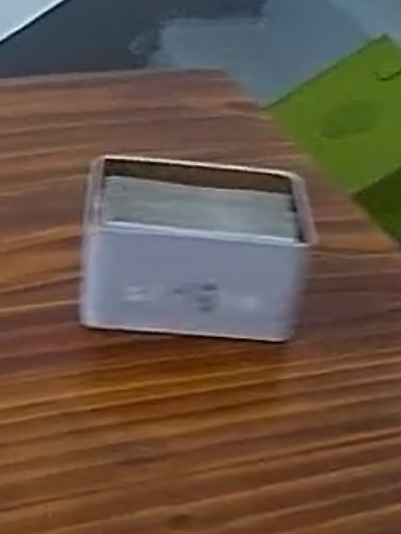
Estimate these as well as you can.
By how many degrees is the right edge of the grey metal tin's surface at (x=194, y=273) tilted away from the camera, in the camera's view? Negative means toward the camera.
1
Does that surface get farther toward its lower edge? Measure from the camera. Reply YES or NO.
YES
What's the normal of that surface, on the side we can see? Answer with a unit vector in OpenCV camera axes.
(0.02, 0.51, -0.86)
